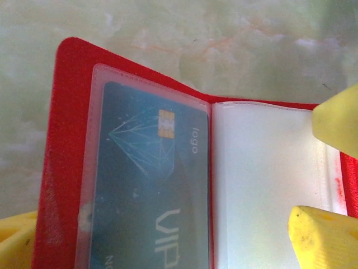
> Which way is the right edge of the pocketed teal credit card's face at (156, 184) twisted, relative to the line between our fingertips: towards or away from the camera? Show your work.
Normal (right, down, forward): x=0.68, y=-0.13, z=-0.72
Line between the fingertips: x=1.00, y=0.01, z=-0.02
Result: away
